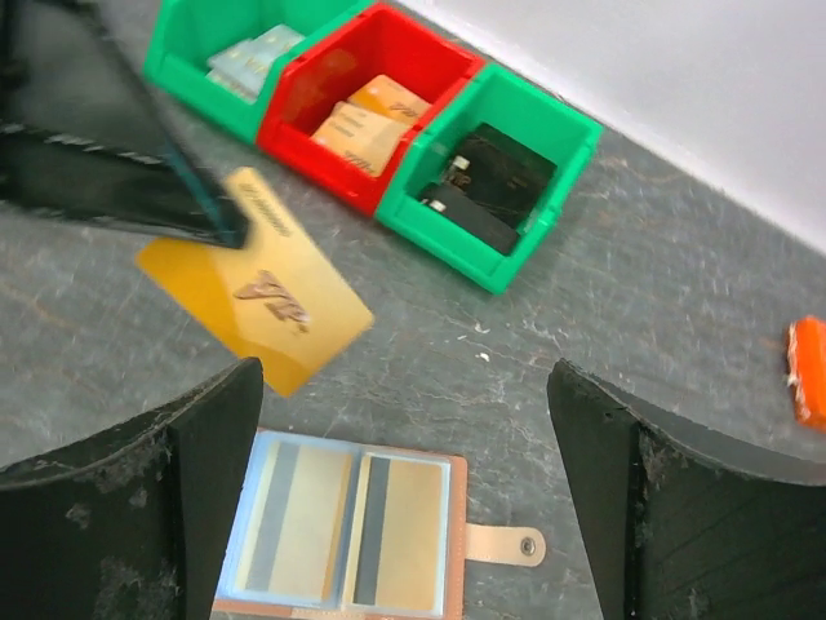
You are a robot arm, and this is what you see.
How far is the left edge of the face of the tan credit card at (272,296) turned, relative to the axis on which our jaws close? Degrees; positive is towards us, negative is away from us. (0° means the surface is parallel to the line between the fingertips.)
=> 28
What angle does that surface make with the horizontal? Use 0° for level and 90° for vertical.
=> 42°
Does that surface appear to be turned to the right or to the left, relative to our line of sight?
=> to the right
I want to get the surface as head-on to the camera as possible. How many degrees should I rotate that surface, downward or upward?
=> turn it upward by 9°
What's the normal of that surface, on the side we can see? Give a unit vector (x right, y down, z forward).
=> x=0.48, y=0.18, z=-0.86
